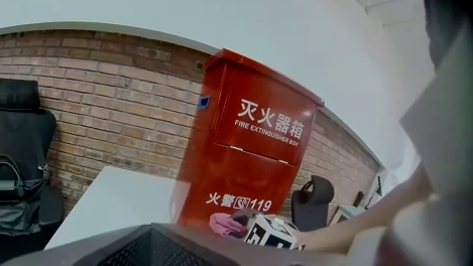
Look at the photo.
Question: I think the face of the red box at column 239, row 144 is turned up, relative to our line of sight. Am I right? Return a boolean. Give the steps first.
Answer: Normal (right, down, forward): [0.46, 0.14, -0.88]
Result: False

